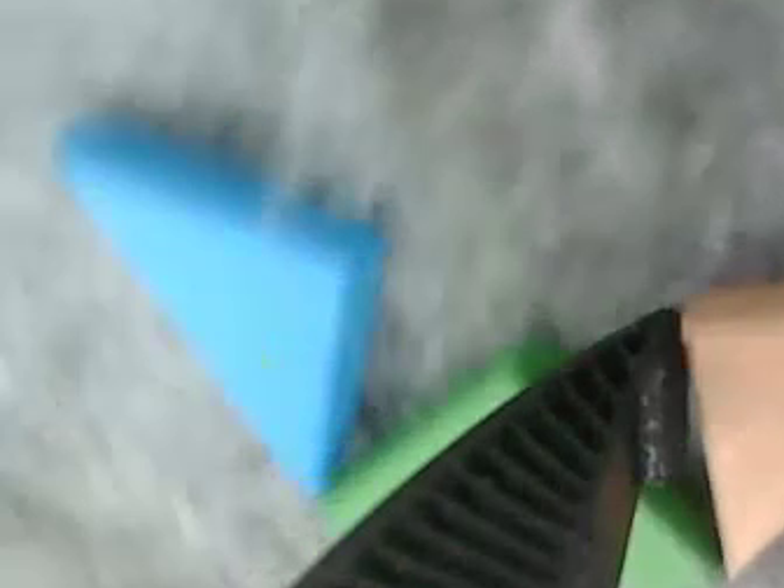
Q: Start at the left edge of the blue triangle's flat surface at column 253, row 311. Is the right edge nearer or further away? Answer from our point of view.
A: nearer
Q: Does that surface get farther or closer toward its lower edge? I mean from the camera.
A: farther
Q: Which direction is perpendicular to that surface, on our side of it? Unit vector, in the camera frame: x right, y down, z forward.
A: [-0.43, 0.47, -0.77]
